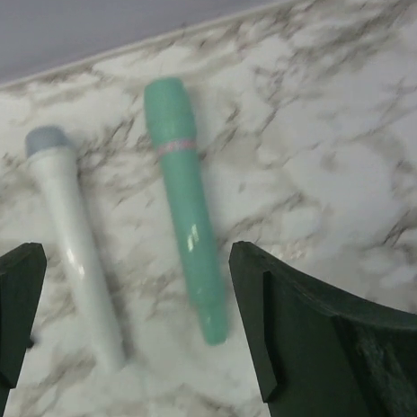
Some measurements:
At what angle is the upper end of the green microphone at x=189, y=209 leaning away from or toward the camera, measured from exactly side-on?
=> away from the camera by 4 degrees
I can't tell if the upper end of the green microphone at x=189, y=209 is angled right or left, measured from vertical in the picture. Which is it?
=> left
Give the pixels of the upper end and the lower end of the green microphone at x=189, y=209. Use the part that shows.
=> x=163, y=78 and x=216, y=343
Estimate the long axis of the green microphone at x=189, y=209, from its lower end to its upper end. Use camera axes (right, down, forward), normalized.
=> (-0.20, -0.98, 0.05)
